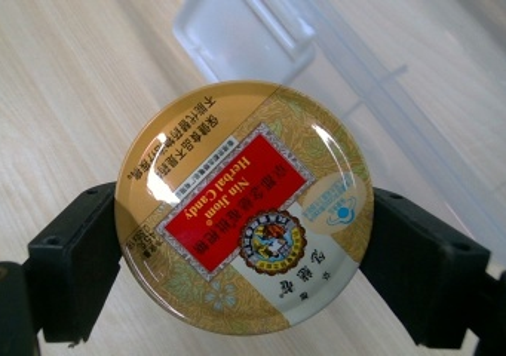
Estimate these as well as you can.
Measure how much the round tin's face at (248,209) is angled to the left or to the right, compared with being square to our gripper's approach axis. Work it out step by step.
Normal (right, down, forward): x=0.12, y=0.01, z=-0.99
Fingers: x=-0.14, y=-0.31, z=0.94
Result: to the left by 2 degrees

